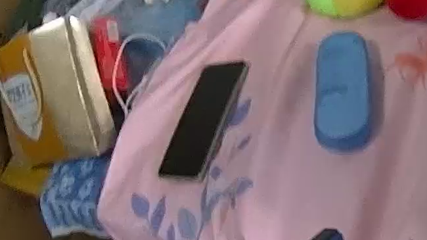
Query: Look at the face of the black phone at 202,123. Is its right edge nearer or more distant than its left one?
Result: nearer
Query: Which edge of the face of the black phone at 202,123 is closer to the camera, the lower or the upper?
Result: the lower edge
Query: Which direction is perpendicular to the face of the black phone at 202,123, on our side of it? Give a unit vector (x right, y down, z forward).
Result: x=-0.55, y=-0.56, z=-0.62
